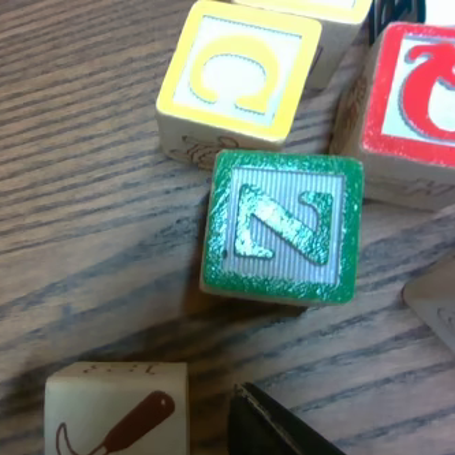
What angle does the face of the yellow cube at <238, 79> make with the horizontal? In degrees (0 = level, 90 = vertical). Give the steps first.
Normal (right, down, forward): [0.06, -0.20, -0.98]
Up: [0.07, -0.20, -0.98]
Result: 1°
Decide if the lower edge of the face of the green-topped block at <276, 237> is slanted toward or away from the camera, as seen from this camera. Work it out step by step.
Normal (right, down, forward): [0.08, -0.18, -0.98]
Result: toward
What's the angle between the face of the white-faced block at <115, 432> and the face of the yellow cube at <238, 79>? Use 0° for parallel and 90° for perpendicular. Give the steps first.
Normal (right, down, forward): [0.09, -0.16, -0.98]
Other normal: [0.06, -0.20, -0.98]
Result: 3°
